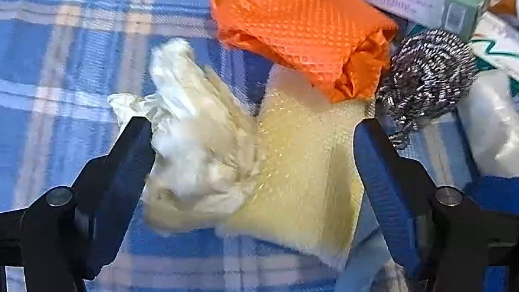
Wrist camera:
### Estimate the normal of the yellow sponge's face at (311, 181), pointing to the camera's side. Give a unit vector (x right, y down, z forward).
[0.26, -0.27, -0.93]

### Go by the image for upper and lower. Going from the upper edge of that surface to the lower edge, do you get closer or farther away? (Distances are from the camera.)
closer

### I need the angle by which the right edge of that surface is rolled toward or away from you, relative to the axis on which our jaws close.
away from me by 14 degrees

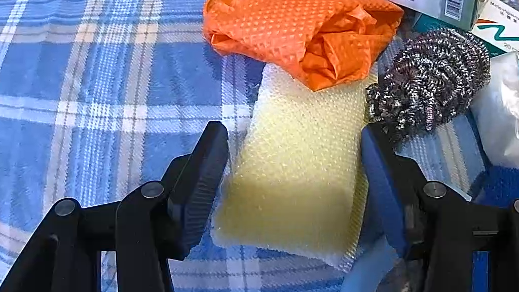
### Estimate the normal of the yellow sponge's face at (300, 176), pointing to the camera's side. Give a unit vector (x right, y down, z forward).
[0.08, -0.19, -0.98]

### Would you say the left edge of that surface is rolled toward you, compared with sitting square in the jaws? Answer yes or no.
yes

